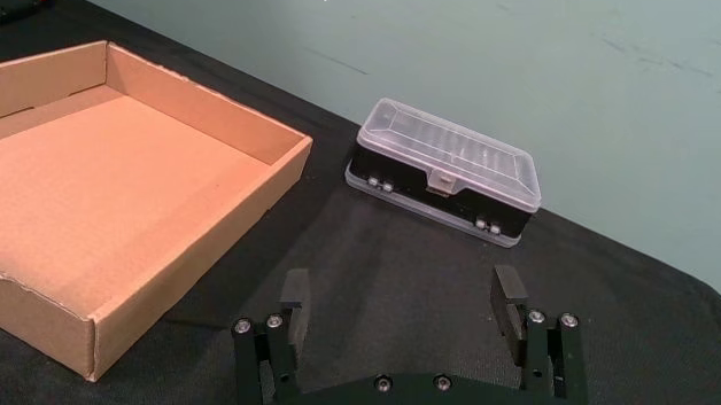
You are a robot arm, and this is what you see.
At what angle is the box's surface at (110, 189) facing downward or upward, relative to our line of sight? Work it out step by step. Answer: Normal (right, down, forward): (0.30, -0.76, -0.58)
Result: 50° upward.
